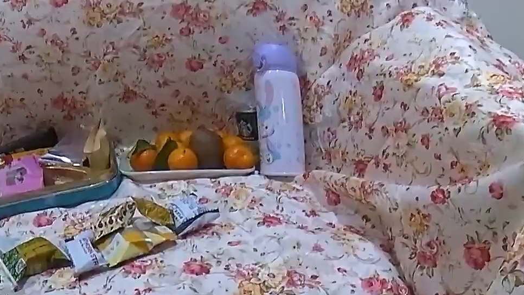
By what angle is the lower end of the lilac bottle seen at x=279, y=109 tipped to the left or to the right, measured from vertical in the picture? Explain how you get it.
Ends: lower x=283, y=178; upper x=271, y=42
Result: To the right by 5 degrees.
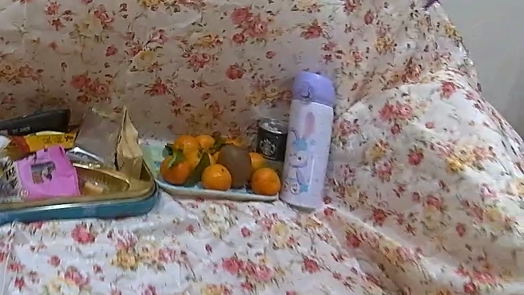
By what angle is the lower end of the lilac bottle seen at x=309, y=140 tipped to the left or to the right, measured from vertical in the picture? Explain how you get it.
Ends: lower x=299, y=207; upper x=315, y=73
Result: To the left by 7 degrees.
